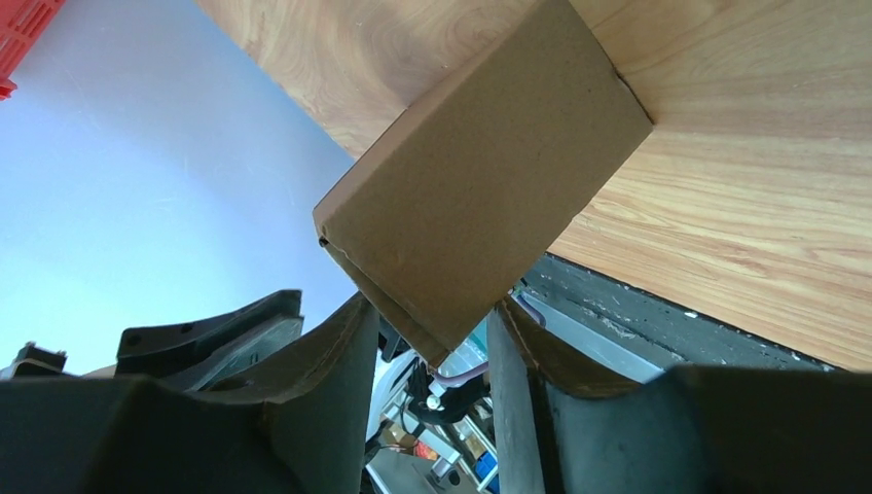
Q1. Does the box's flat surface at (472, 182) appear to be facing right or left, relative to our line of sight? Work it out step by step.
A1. Normal (right, down, forward): [0.23, 0.18, -0.96]
Result: right

